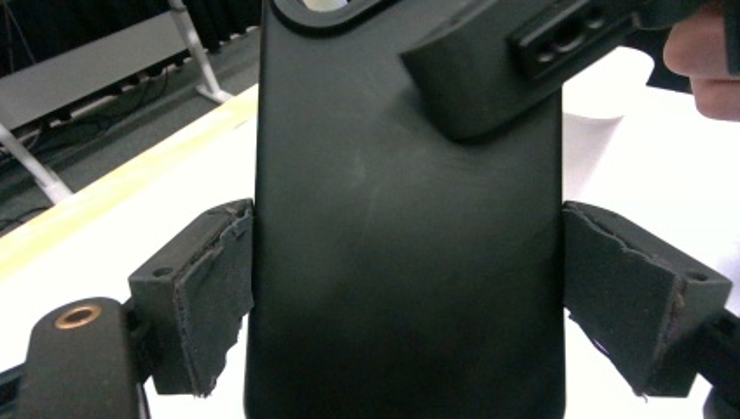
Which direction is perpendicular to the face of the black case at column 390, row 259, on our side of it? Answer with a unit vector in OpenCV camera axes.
[-0.06, -0.04, -1.00]
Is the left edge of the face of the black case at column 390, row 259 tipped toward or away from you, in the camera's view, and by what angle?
0 deg
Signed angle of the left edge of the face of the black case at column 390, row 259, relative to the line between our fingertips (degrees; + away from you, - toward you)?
3
